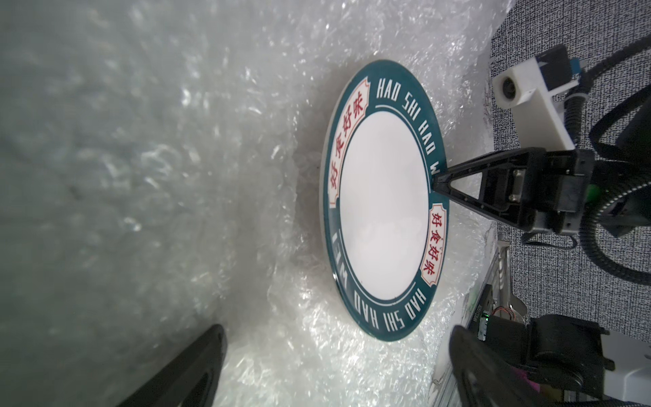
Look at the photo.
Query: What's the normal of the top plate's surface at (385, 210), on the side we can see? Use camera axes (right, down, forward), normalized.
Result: (0.70, 0.02, -0.72)
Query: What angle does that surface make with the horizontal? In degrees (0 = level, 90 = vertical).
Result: 1 degree
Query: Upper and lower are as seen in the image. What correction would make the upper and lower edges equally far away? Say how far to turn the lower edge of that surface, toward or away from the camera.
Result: turn it toward the camera by 5 degrees
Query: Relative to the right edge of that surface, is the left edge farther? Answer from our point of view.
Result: no
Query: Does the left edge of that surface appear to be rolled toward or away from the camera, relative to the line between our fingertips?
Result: toward
